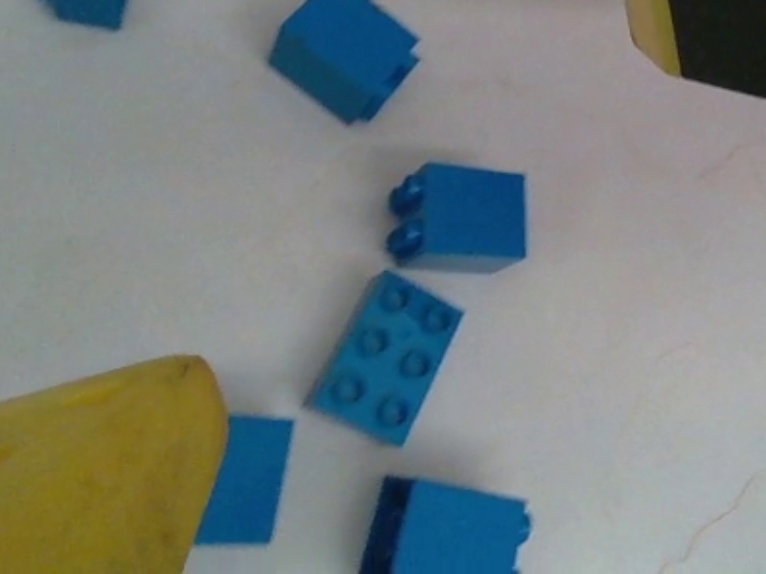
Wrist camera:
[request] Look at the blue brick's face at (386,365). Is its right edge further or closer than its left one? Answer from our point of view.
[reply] Further.
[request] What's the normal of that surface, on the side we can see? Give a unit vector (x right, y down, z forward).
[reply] x=0.23, y=-0.18, z=-0.96
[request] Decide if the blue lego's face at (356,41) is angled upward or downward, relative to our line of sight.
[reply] Up.
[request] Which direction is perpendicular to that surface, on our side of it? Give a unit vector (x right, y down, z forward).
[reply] x=0.26, y=-0.14, z=-0.95
